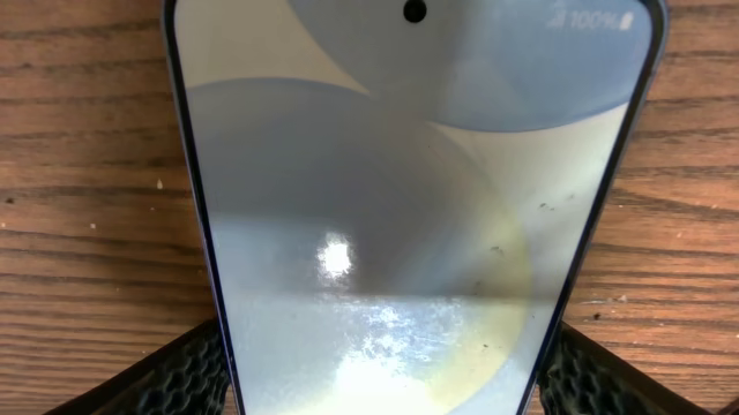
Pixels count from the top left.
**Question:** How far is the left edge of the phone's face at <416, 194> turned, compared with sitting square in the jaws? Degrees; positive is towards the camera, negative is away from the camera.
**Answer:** -1

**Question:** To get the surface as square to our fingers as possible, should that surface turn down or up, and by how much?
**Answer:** 0 degrees

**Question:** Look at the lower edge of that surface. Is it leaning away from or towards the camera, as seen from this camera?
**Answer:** Away

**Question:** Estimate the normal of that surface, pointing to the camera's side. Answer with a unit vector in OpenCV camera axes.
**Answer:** [-0.02, 0.44, -0.90]

